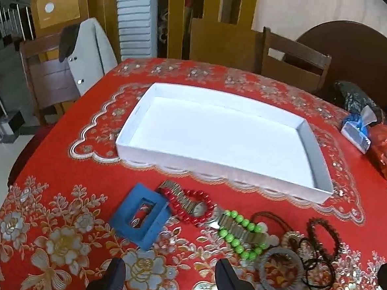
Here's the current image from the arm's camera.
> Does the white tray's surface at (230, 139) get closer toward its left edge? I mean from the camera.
Yes.
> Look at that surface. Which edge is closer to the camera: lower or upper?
Lower.
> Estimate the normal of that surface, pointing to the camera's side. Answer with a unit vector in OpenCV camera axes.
x=0.12, y=-0.74, z=-0.66
